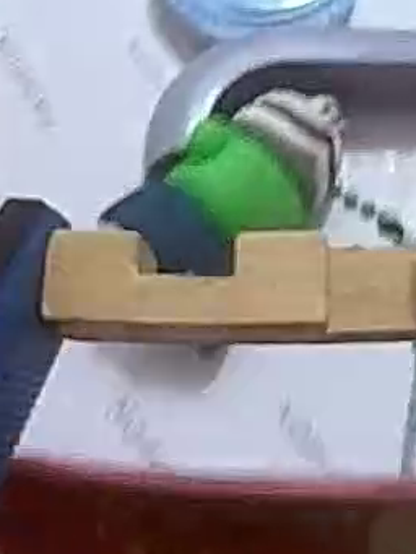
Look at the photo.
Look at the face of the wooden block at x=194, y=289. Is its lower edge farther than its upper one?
nope

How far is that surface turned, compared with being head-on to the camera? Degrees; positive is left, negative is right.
10

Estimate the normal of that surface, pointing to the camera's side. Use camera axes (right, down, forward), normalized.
(-0.14, -0.39, -0.91)

